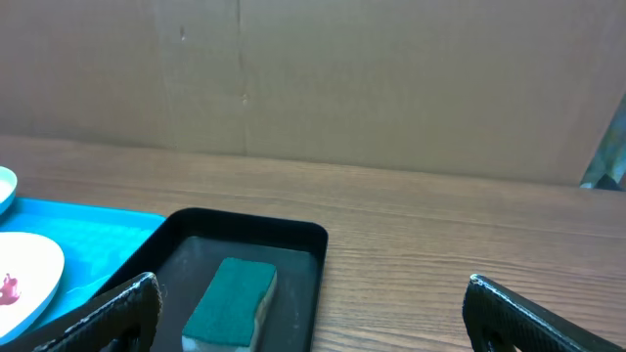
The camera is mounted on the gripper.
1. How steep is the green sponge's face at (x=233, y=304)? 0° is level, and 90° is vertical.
1°
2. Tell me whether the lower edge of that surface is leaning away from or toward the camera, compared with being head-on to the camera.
Toward the camera
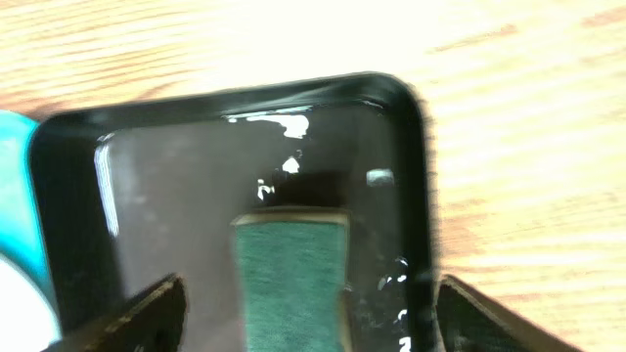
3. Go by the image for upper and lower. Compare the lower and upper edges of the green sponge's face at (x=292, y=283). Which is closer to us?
The upper edge
